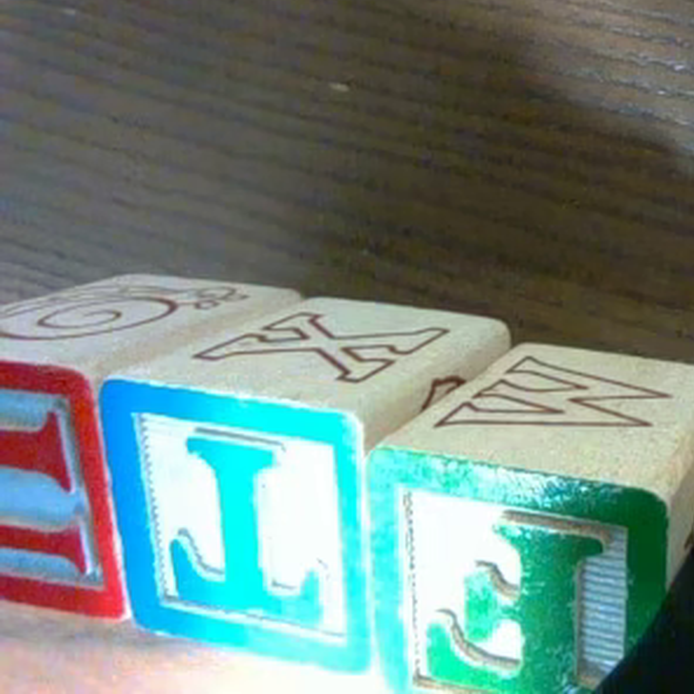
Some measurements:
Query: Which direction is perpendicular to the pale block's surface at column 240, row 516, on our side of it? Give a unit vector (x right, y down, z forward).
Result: x=-0.59, y=0.26, z=-0.76
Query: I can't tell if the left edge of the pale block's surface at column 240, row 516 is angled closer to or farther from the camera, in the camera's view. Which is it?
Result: Farther
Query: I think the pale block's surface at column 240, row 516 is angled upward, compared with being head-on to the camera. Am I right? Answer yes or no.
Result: No
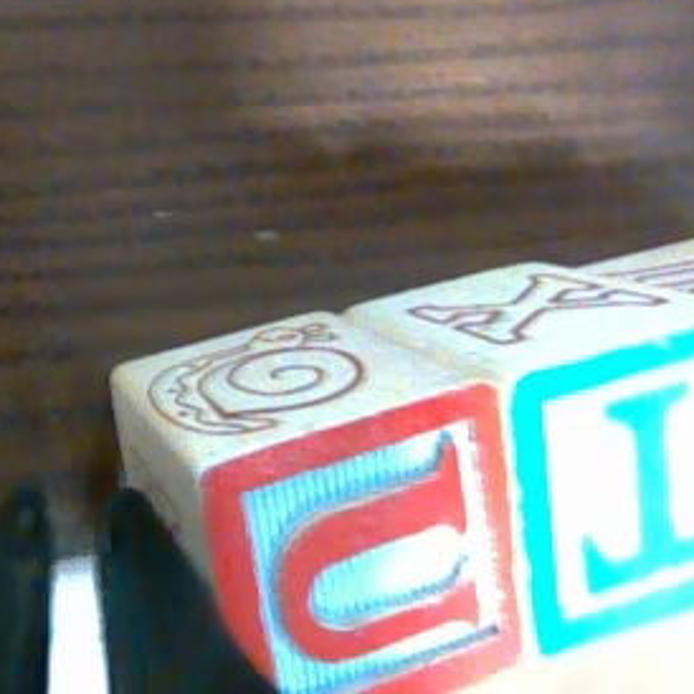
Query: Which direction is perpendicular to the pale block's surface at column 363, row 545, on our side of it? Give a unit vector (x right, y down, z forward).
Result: x=0.43, y=0.20, z=-0.88
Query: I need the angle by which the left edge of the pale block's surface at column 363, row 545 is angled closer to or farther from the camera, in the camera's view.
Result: Closer by 28°
